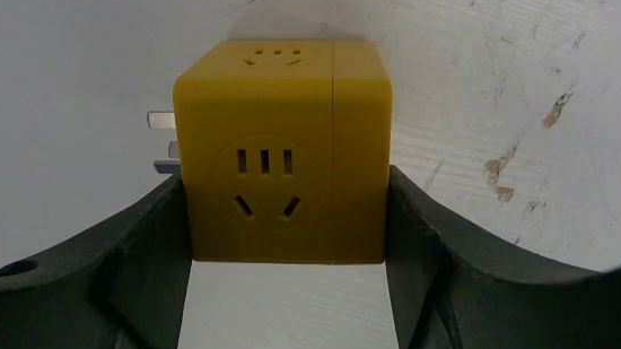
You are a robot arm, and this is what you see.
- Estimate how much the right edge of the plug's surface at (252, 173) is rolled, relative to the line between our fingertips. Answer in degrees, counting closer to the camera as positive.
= 2
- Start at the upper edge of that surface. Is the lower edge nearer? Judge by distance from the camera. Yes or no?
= No.
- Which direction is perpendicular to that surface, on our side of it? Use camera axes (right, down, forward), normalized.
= x=-0.04, y=0.46, z=-0.89
